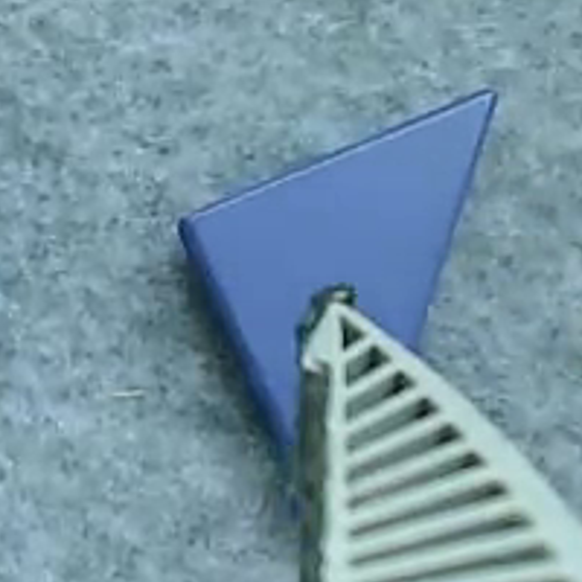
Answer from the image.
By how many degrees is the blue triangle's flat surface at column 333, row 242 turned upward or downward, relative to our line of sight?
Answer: 14 degrees upward
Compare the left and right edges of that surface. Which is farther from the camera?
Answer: The right edge
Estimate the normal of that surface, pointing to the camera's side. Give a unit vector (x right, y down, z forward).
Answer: x=0.15, y=-0.20, z=-0.97
